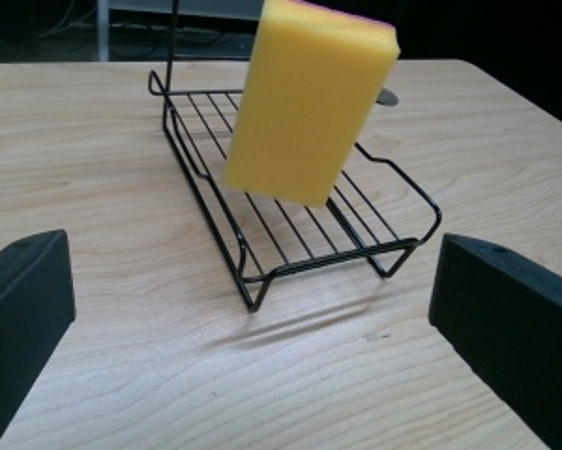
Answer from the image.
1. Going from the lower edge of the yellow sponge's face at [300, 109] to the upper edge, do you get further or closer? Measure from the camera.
closer
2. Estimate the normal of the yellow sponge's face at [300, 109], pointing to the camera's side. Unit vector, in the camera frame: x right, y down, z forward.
(0.02, 0.67, -0.74)
